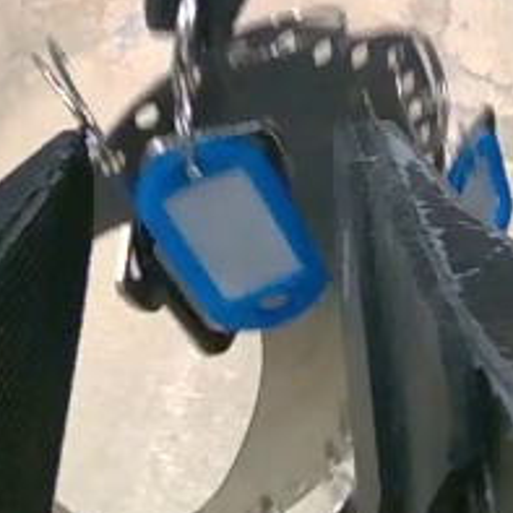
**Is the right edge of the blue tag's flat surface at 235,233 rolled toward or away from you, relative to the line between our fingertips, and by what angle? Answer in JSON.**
{"direction": "away", "degrees": 3}

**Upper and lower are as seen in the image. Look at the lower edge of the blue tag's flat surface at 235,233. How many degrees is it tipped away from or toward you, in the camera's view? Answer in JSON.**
{"direction": "away", "degrees": 36}

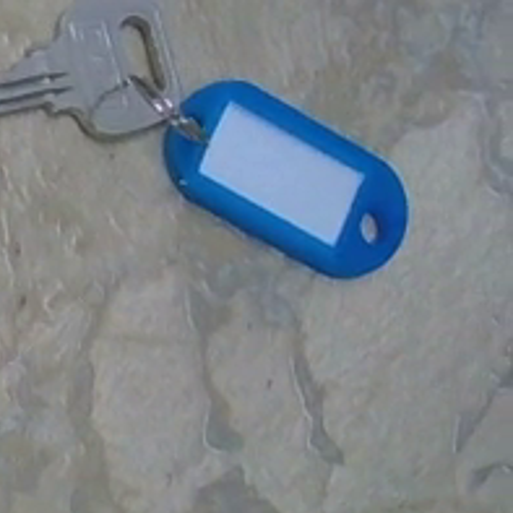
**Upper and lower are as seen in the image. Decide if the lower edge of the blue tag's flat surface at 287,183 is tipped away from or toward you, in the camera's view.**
toward

